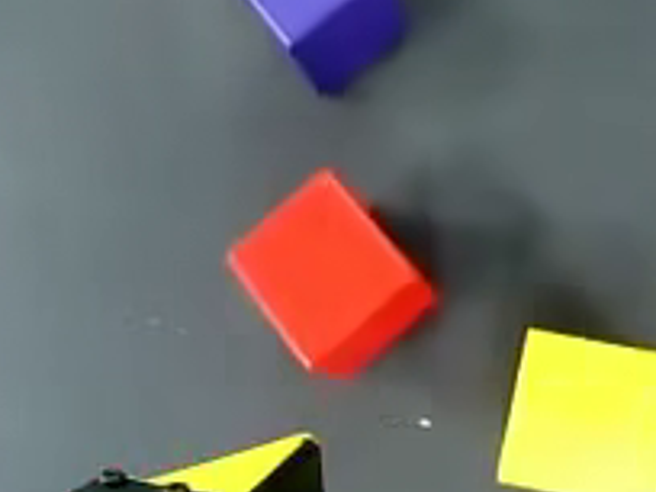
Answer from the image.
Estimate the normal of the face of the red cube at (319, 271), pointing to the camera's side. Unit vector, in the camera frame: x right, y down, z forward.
(-0.30, -0.24, -0.92)

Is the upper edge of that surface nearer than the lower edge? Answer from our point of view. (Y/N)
N

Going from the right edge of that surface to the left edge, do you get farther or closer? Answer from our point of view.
farther

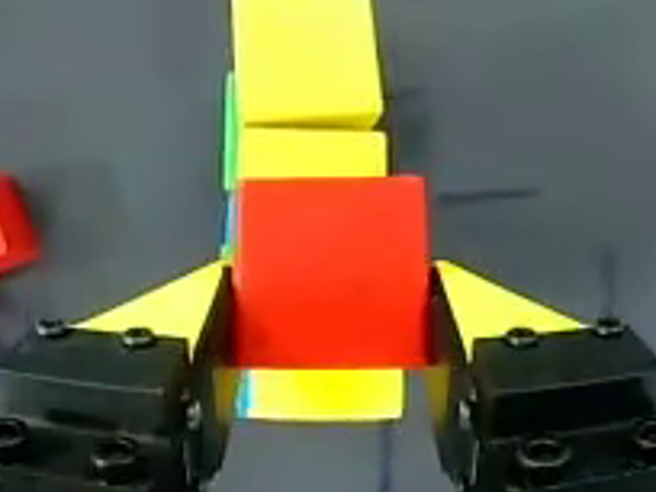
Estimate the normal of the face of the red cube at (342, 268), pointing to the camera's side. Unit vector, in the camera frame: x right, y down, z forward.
(-0.03, -0.11, -0.99)

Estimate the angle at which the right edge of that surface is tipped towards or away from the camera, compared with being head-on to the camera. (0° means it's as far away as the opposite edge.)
0°

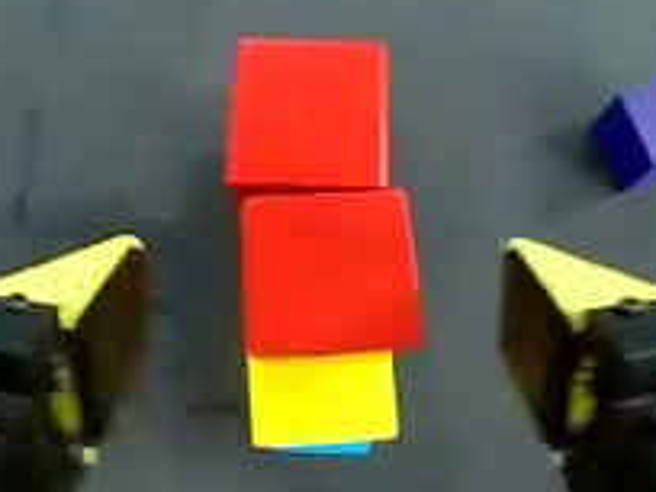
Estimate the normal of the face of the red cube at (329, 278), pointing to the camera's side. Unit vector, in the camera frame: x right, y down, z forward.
(0.06, -0.20, -0.98)

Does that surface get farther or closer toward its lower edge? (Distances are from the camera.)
closer

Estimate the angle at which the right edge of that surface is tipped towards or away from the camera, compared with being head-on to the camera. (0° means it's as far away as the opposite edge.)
away from the camera by 3°

